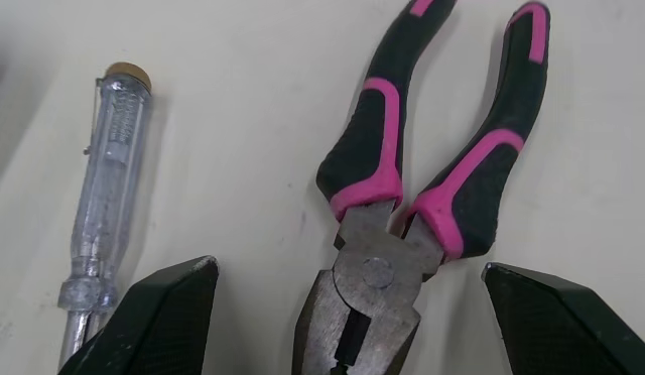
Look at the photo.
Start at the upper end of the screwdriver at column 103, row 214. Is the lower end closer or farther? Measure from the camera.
Closer
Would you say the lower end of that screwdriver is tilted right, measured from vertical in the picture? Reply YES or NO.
NO
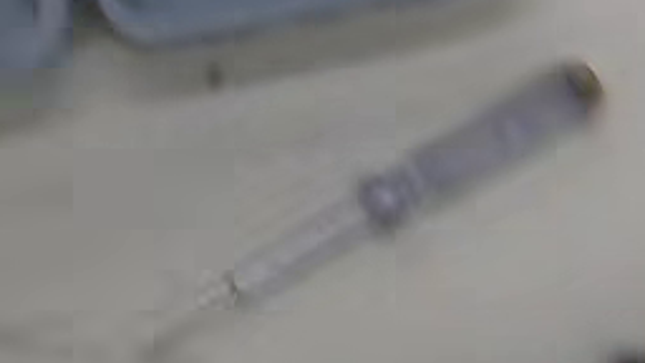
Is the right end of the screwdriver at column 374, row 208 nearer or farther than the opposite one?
Farther
